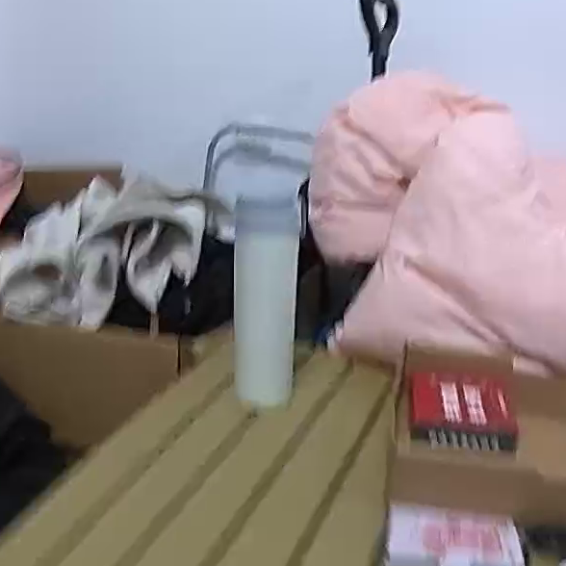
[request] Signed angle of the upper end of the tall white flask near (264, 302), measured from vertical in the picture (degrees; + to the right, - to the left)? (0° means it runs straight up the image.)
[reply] 2
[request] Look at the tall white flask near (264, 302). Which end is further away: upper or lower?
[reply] The lower end.
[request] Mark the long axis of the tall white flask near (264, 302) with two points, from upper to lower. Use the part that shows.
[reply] (269, 196) and (262, 407)
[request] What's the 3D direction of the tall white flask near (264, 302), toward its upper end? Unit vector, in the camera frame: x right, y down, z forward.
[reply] (0.04, -0.94, -0.33)
